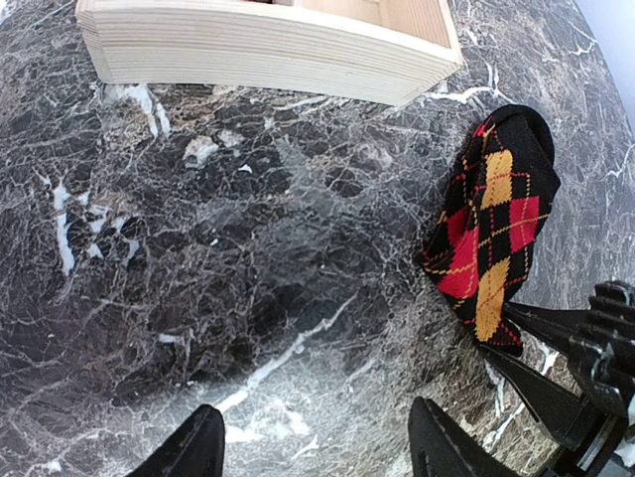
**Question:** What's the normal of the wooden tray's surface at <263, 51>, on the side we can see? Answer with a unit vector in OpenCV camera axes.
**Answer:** (0.05, 1.00, -0.06)

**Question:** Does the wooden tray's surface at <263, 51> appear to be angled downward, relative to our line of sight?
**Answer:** Yes.

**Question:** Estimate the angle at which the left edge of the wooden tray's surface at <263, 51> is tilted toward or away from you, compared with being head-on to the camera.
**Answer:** 0 degrees.

